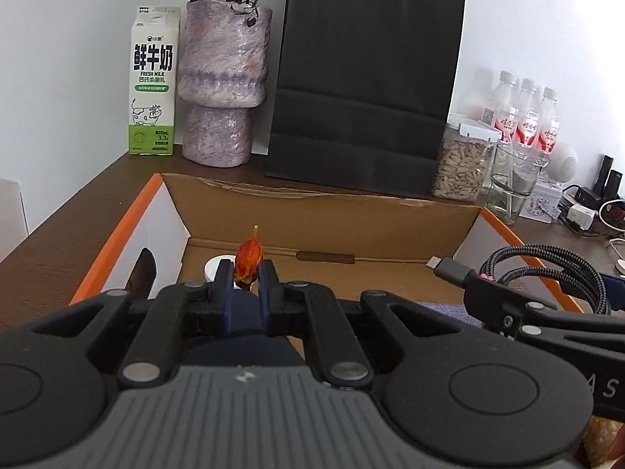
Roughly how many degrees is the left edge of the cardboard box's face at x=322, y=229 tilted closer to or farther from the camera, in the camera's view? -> Closer by 10°.
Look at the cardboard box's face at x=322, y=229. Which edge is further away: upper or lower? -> Lower.
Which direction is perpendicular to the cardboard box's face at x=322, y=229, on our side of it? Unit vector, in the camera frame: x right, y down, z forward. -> (0.13, 0.53, -0.84)
